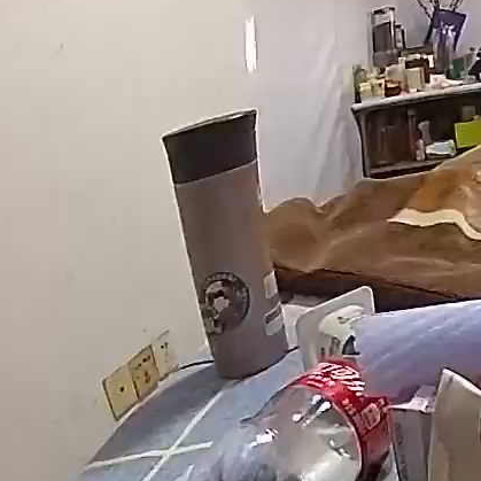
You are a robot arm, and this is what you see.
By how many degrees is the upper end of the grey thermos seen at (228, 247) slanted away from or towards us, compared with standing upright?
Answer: 1 degree towards
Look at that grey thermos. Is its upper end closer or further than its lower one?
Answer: closer
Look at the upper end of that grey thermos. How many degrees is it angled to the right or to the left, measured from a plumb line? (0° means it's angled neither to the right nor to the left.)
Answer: 1 degree right
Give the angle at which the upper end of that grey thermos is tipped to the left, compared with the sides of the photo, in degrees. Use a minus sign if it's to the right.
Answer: 10
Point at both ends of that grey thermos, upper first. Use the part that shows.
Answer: (209, 118) and (256, 374)
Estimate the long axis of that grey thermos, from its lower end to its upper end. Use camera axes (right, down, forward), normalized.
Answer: [-0.23, -0.96, -0.15]
